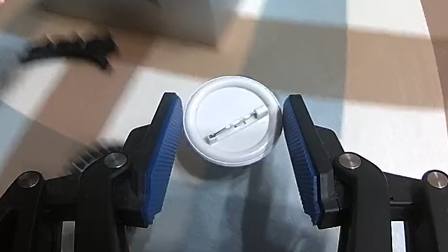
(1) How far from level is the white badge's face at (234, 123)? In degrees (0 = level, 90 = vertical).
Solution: 9°.
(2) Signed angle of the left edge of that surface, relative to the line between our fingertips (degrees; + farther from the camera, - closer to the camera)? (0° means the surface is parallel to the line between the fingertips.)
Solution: -1
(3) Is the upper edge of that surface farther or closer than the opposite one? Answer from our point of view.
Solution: Farther.
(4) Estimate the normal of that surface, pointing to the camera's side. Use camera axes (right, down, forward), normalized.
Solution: x=-0.01, y=-0.37, z=-0.93
